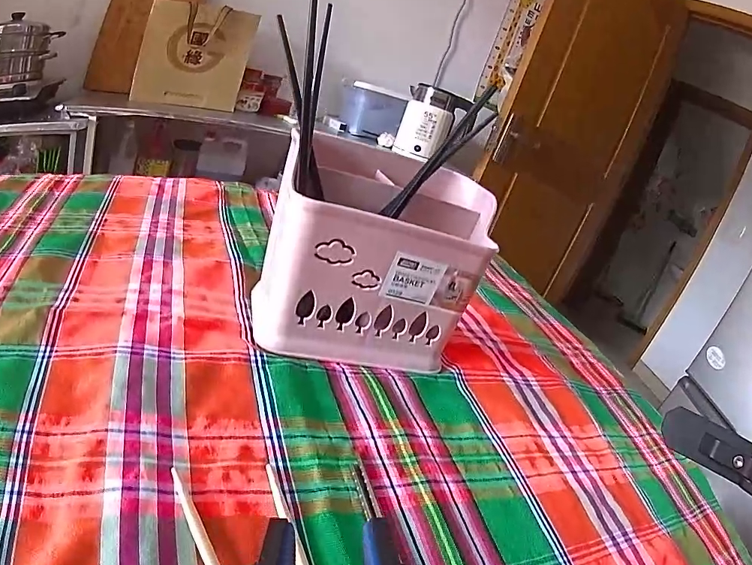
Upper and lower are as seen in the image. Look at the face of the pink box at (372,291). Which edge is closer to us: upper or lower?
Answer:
The upper edge
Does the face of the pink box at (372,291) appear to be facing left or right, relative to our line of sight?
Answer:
Right
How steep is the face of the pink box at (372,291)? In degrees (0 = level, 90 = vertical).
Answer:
89°
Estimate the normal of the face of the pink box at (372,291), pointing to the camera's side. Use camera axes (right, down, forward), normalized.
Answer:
[0.22, 0.49, -0.84]
